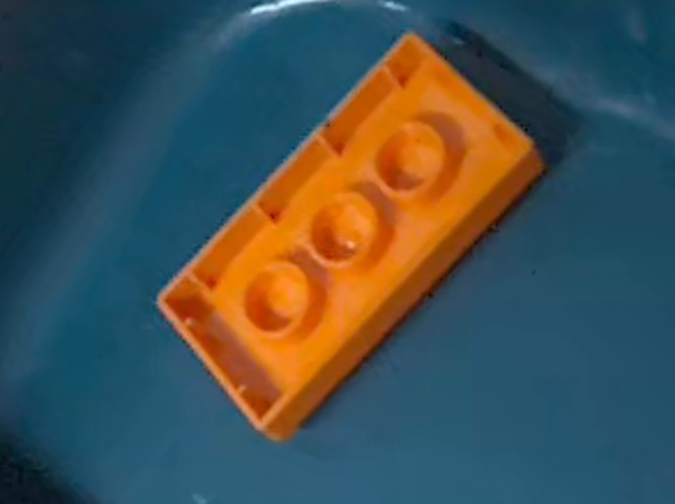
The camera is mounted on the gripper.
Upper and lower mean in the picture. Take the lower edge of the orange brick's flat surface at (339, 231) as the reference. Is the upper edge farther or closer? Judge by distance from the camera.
farther
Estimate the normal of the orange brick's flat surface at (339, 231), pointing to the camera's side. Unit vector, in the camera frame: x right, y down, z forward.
[-0.35, -0.33, -0.88]
